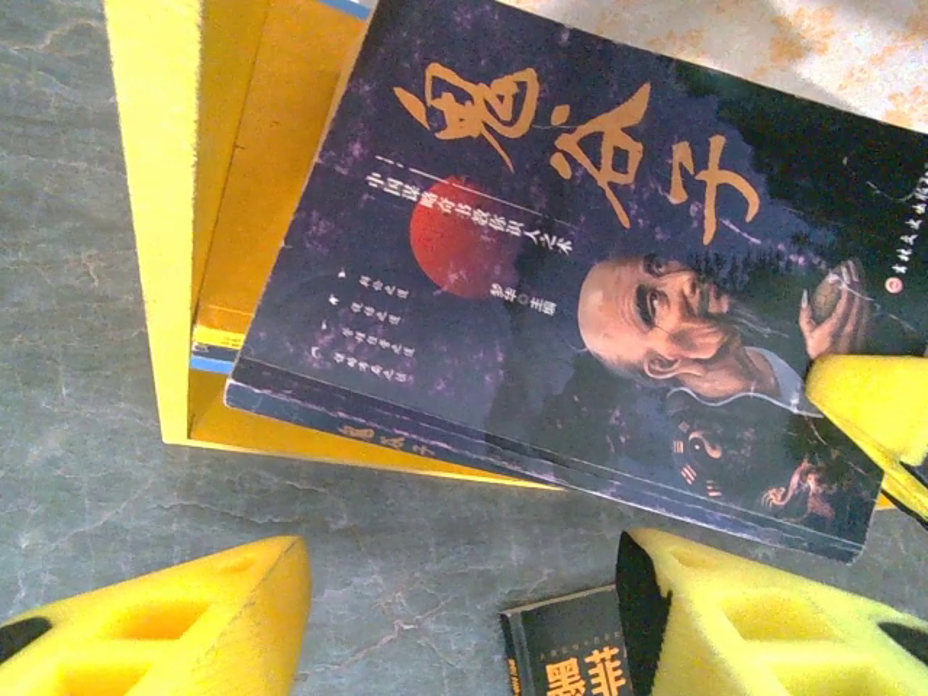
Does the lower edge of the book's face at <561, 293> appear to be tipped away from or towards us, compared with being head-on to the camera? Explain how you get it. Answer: Normal (right, down, forward): (0.17, -0.13, -0.98)
Result: towards us
